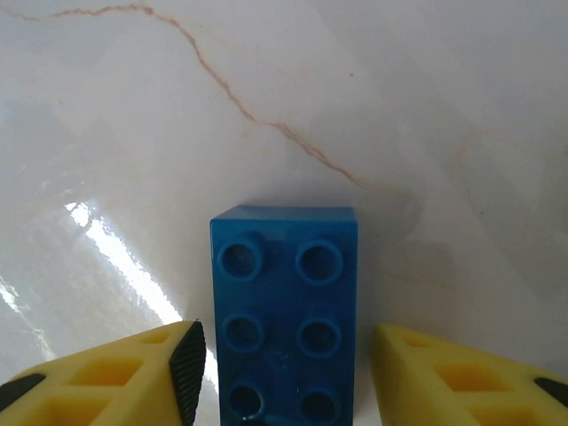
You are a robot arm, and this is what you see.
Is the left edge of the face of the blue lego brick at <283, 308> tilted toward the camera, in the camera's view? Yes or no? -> No.
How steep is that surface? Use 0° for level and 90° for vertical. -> 3 deg.
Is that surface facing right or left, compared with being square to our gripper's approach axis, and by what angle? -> Left by 7 deg.
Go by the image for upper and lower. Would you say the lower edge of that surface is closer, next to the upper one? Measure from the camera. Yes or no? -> No.
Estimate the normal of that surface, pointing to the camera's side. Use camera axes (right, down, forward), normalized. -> [-0.13, 0.13, -0.98]
